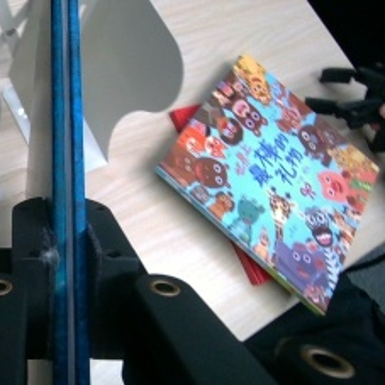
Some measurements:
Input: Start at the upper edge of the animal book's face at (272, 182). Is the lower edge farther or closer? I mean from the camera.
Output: Closer
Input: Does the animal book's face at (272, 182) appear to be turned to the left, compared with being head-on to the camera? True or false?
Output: False
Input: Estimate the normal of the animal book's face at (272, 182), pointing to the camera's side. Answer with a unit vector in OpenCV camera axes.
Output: [0.60, -0.34, -0.73]
